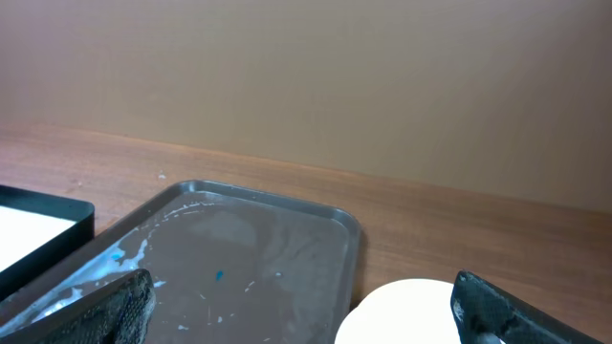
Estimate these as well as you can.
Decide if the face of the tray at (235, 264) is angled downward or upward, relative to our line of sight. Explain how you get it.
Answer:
Normal (right, down, forward): [0.09, -0.90, -0.43]
Result: upward
